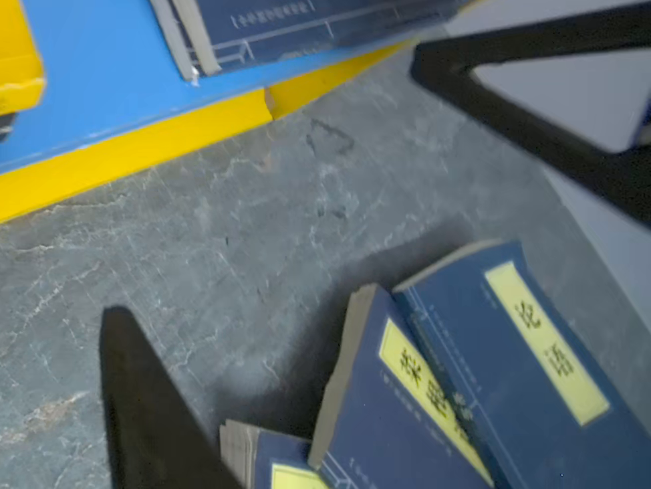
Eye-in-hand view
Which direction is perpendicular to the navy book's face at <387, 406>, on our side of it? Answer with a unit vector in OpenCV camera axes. x=0.76, y=-0.27, z=-0.59
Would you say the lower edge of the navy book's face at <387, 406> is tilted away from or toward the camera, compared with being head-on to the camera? Toward.
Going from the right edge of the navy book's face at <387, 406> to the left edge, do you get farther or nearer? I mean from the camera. Nearer.
